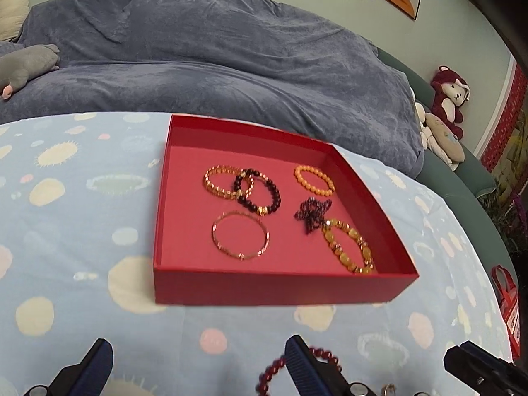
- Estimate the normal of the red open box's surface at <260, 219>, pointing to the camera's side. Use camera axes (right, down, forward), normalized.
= [0.30, -0.76, -0.58]
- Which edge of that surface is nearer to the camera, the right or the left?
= The left edge
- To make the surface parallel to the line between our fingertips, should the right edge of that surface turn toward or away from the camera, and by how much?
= Turn it 6° toward the camera
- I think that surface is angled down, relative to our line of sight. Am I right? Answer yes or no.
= No
